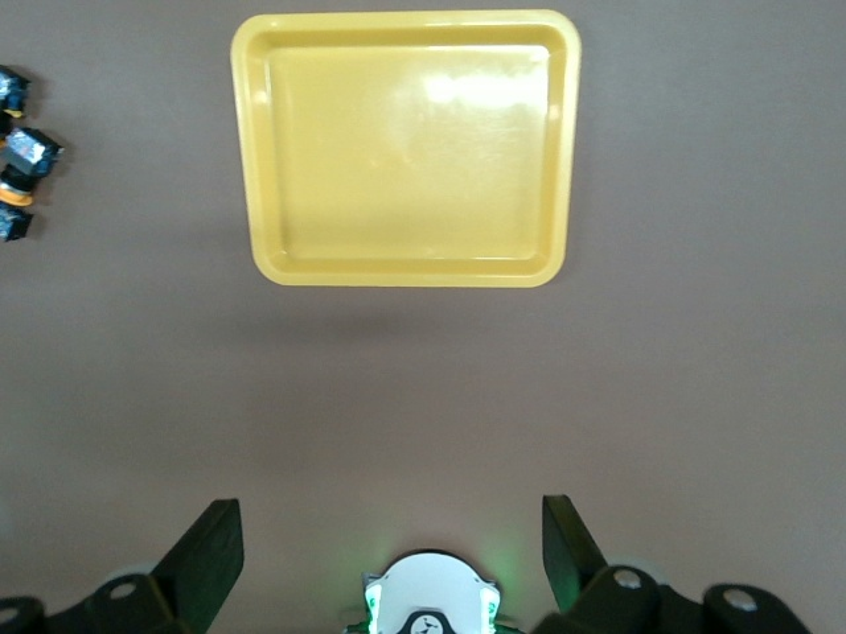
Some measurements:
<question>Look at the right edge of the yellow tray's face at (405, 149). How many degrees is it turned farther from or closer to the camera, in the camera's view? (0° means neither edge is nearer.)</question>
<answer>closer by 6°</answer>
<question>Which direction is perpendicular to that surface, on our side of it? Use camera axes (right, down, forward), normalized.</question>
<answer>(-0.07, 0.32, -0.94)</answer>
